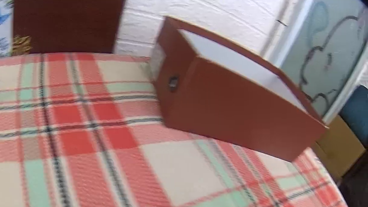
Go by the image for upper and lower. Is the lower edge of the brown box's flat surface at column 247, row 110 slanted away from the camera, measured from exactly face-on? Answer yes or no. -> Yes
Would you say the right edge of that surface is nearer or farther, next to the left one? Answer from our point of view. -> Farther
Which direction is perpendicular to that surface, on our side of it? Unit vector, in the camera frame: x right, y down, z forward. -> x=0.19, y=0.63, z=-0.75
